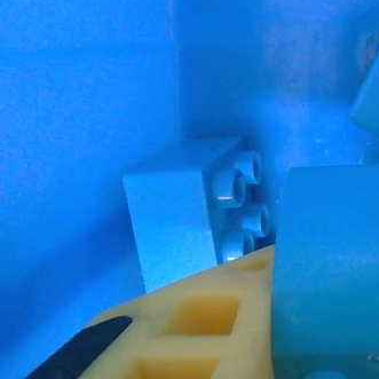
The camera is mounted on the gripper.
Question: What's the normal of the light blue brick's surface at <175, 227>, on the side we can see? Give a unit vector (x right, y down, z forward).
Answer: x=-0.33, y=0.28, z=-0.90

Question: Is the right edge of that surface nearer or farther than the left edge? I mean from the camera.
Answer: Nearer

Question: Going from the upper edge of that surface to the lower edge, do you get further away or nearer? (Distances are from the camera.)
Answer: Further away

